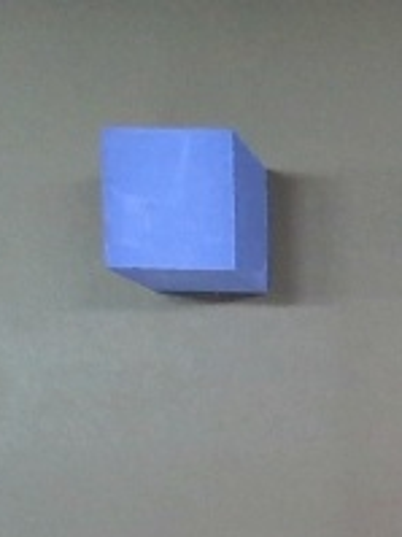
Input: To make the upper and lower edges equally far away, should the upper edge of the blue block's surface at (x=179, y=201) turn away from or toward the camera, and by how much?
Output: Turn it 1° away from the camera
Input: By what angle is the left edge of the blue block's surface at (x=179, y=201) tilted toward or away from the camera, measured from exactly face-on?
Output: 15° away
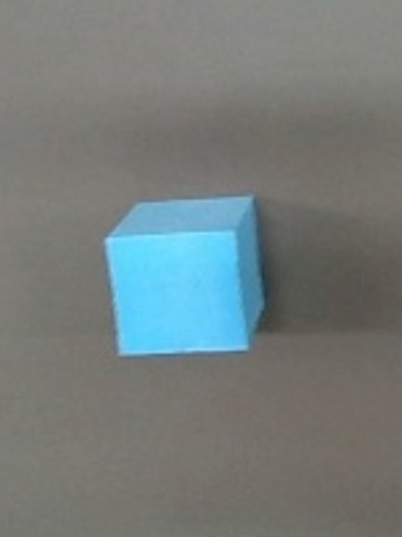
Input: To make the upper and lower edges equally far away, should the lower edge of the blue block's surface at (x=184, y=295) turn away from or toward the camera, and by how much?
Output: Turn it 18° toward the camera
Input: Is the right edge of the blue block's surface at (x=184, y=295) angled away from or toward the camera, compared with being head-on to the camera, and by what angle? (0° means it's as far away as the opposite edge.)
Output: 12° toward
